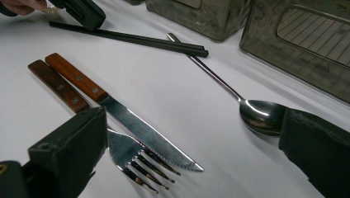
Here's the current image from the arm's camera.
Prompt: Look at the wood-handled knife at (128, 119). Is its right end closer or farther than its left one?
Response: Closer.

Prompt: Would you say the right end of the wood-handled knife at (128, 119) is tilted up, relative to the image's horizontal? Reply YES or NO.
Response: NO

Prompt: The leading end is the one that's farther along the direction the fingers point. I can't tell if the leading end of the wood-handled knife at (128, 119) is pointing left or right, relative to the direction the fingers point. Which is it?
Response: Left.

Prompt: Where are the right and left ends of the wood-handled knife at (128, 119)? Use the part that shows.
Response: (199, 175) and (48, 55)

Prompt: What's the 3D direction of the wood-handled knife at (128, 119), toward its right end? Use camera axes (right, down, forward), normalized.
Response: (0.78, 0.51, -0.35)

